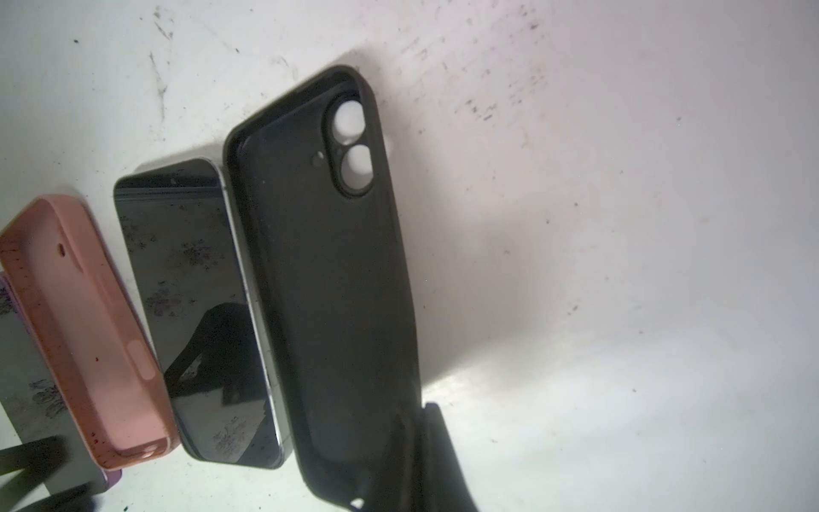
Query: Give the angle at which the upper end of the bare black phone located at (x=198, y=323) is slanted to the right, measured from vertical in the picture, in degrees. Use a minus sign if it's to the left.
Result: -13
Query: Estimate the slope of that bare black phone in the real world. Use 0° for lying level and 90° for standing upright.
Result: 1°.
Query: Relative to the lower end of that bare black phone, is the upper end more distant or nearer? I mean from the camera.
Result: Nearer.
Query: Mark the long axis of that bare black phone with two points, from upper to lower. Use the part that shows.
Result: (x=160, y=159) and (x=238, y=492)
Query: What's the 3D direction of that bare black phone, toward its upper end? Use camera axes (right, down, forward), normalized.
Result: (-0.13, -0.98, -0.16)
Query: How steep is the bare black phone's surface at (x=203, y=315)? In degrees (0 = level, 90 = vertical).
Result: 1°.
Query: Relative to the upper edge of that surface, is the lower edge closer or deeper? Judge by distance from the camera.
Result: Deeper.
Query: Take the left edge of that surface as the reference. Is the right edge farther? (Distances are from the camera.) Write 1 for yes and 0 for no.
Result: 0
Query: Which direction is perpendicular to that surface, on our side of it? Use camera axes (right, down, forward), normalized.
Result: (-0.27, 0.18, -0.95)
